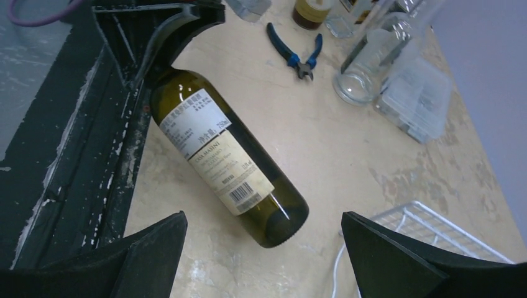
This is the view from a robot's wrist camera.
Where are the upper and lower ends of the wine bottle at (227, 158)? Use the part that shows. (161, 75) and (290, 236)
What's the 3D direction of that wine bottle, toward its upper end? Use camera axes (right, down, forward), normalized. [-0.62, -0.78, -0.04]
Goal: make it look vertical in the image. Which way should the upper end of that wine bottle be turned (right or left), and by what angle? Turn it right by 39 deg
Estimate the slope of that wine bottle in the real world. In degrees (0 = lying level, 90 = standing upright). 11 deg
